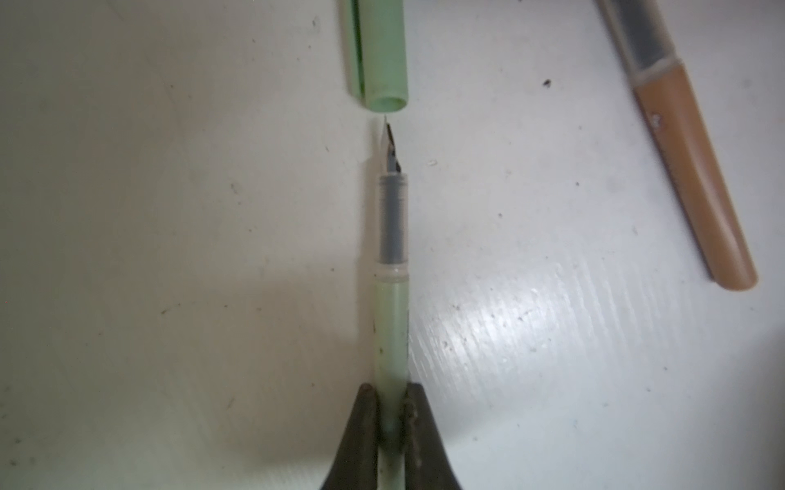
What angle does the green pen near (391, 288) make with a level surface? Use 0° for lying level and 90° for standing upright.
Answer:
5 degrees
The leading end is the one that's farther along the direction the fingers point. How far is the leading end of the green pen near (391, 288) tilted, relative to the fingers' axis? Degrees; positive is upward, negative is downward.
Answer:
64
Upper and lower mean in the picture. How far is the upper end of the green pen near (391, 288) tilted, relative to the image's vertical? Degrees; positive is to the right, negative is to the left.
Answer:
0
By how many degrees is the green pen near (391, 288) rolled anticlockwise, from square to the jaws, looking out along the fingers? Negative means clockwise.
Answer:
-1
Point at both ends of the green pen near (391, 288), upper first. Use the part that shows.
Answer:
(393, 121) and (390, 489)
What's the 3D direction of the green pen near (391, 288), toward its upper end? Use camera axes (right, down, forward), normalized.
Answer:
[0.01, -1.00, -0.02]
